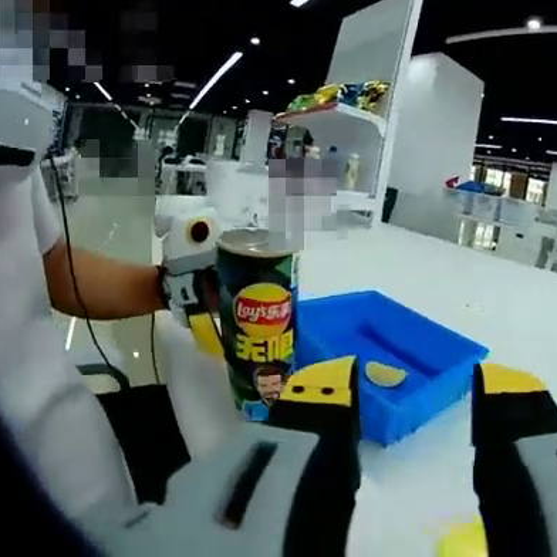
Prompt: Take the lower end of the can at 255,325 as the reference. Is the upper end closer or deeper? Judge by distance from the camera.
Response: closer

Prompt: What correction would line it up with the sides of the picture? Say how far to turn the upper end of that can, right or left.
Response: turn it 2° right

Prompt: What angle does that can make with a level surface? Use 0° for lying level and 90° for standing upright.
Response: 88°

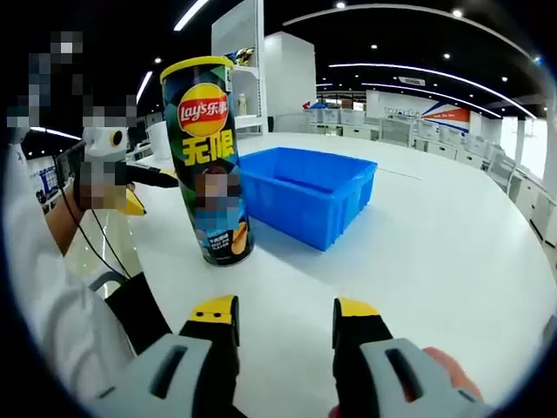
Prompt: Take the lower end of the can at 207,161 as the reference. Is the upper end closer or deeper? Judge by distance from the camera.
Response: closer

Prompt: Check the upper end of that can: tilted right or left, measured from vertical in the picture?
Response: left

